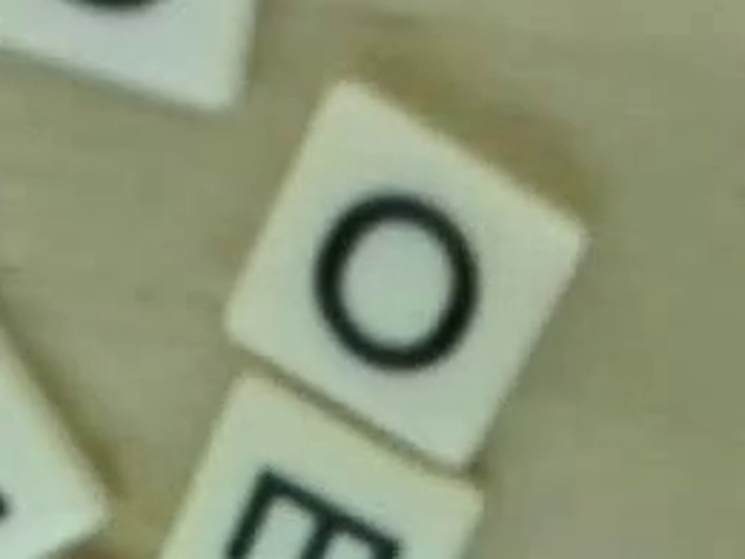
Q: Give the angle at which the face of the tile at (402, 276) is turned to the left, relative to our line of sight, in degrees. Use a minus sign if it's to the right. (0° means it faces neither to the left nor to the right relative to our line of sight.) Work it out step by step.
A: Normal (right, down, forward): (-0.25, 0.22, -0.94)
Result: 14
